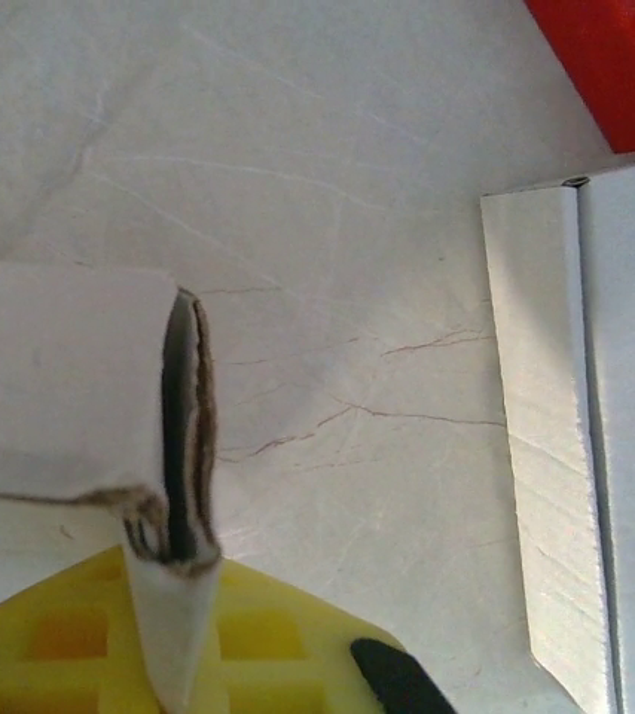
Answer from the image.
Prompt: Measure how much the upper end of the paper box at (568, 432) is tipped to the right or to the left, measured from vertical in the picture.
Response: 3° to the left

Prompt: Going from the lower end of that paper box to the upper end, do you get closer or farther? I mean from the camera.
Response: closer

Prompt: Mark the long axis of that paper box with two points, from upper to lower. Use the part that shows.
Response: (557, 179) and (582, 711)

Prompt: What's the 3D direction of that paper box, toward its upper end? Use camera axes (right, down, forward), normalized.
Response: [-0.14, -0.95, -0.27]

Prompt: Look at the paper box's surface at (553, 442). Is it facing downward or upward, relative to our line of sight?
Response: downward

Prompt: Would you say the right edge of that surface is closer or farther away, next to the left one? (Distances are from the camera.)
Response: closer

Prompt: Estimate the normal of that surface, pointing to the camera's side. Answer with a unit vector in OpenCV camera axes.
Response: [-0.94, 0.23, -0.25]

